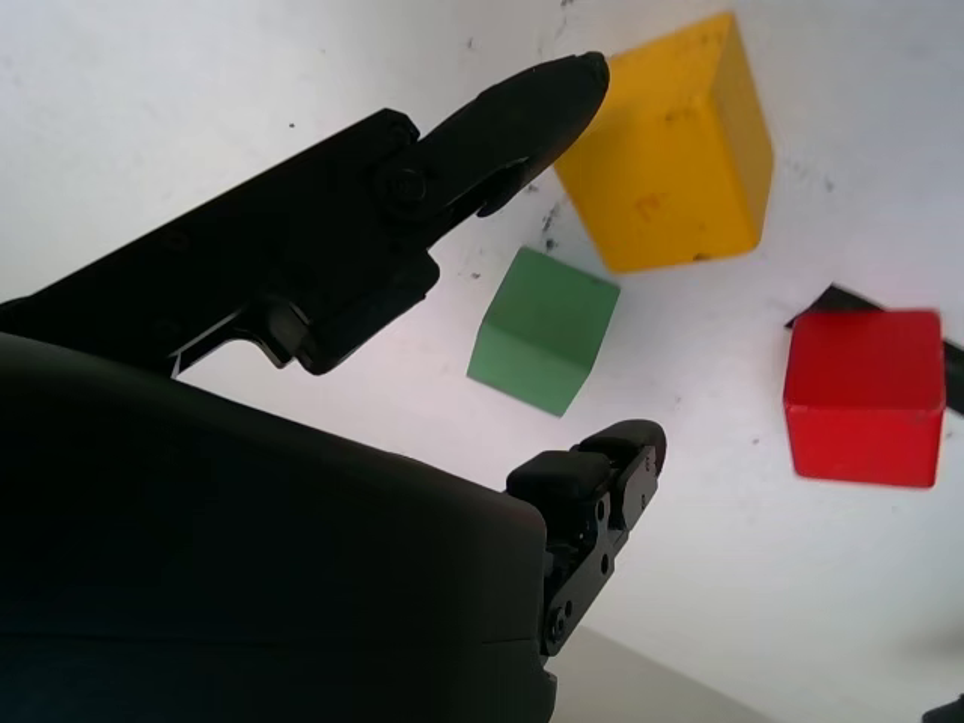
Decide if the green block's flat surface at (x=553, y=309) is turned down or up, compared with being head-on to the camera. up
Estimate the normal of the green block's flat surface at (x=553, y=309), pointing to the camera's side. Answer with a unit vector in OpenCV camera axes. x=0.15, y=-0.53, z=-0.83
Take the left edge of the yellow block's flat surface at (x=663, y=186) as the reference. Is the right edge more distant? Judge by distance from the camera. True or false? false
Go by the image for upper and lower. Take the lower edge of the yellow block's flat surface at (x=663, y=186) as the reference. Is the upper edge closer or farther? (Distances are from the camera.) closer
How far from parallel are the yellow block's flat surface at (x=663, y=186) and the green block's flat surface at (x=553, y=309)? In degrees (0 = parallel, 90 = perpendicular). 90 degrees
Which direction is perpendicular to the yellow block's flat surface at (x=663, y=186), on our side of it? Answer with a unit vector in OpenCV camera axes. x=-0.38, y=0.74, z=-0.55
